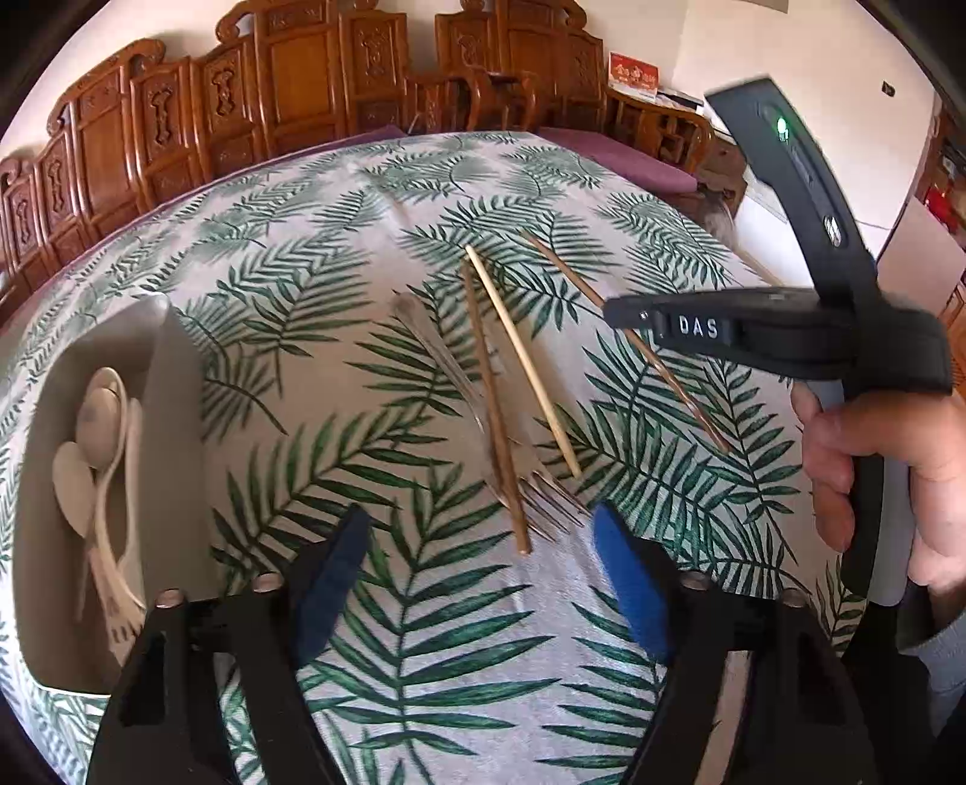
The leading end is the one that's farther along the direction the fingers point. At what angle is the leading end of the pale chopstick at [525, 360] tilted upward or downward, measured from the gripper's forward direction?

42 degrees upward

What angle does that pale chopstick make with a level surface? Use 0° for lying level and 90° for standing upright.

2 degrees

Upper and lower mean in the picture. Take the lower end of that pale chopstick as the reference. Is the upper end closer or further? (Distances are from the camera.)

further

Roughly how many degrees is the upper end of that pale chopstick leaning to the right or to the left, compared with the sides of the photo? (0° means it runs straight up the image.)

25 degrees to the left

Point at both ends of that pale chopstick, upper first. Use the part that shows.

[468, 244] and [578, 477]

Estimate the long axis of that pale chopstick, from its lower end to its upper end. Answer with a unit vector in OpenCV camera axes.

x=-0.29, y=-0.79, z=0.55

